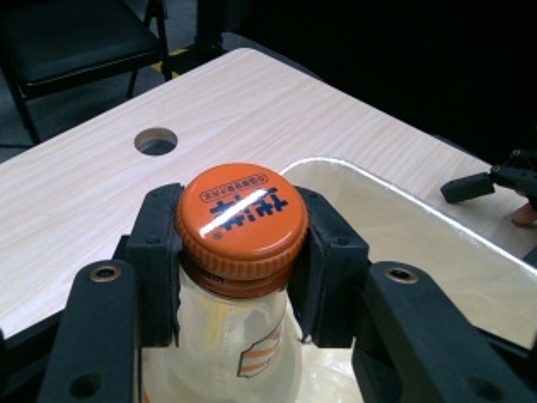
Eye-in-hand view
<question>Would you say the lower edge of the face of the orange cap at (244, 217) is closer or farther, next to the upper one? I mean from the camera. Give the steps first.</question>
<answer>Normal (right, down, forward): [0.10, -0.71, -0.70]
Result: closer</answer>
